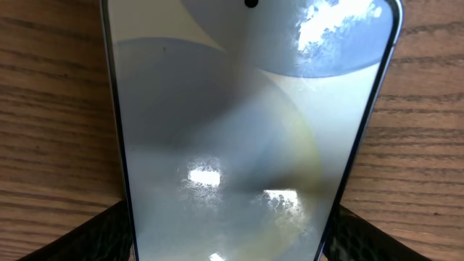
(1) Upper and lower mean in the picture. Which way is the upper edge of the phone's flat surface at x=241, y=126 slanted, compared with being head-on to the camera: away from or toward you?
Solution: Toward me
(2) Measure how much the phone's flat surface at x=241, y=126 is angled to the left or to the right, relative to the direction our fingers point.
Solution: 2° to the left
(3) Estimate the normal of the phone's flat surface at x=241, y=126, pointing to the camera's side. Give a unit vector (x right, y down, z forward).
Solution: x=-0.04, y=0.41, z=-0.91
